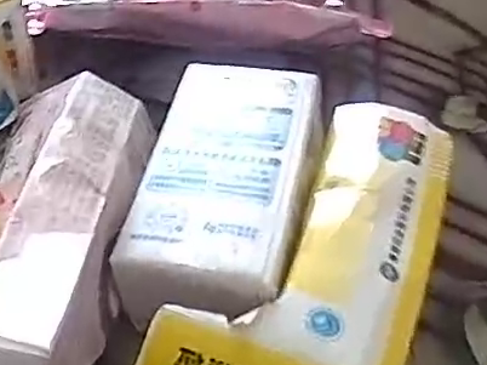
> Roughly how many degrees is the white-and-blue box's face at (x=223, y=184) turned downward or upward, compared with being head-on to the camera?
46° upward
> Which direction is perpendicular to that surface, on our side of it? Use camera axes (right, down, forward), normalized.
[0.00, -0.73, -0.69]
